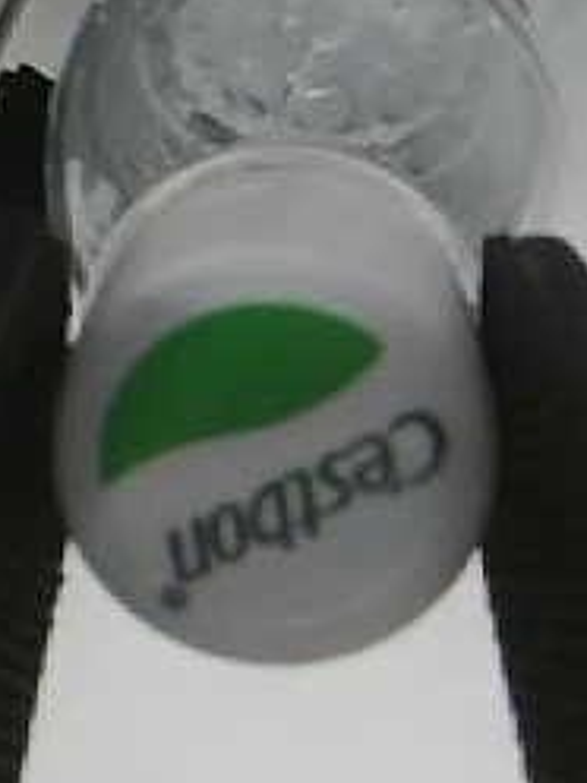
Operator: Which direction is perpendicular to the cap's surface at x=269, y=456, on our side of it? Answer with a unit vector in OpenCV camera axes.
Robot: x=0.05, y=0.36, z=-0.93
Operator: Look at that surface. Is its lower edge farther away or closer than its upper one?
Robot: Farther away.
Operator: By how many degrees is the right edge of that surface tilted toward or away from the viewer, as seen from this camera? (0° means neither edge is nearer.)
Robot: Away by 2°.
